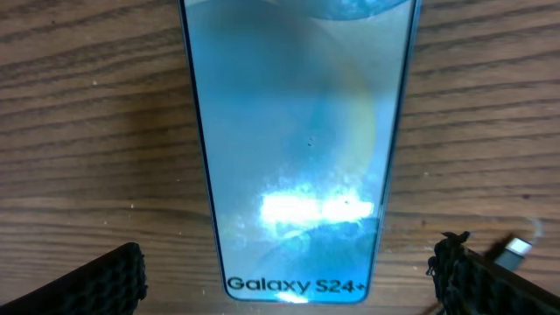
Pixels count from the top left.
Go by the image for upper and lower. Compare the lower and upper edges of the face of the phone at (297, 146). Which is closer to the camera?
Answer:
upper
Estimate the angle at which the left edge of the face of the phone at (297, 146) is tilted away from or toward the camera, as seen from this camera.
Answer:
0 degrees
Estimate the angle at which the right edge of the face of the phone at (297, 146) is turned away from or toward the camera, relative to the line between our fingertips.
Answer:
toward by 3 degrees
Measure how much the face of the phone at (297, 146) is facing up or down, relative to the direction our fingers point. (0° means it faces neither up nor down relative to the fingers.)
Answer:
0 degrees
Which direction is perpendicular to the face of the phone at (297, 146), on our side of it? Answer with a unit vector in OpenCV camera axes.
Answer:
[-0.06, 0.44, -0.90]
